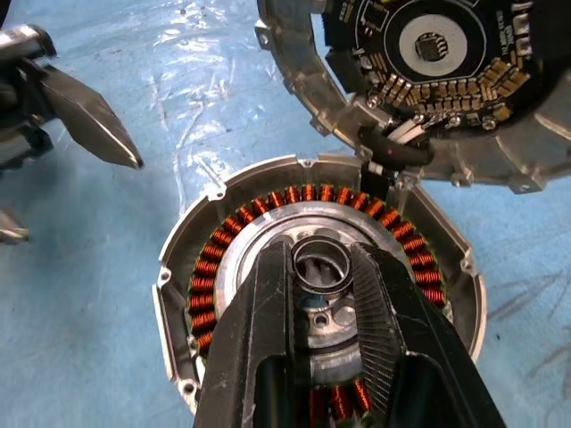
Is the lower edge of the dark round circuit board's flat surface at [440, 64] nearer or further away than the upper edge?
further away

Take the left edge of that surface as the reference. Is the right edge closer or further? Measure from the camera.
closer

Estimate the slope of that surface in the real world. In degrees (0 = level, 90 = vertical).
85 degrees

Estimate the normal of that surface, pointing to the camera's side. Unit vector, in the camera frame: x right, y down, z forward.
[-0.51, 0.75, -0.41]

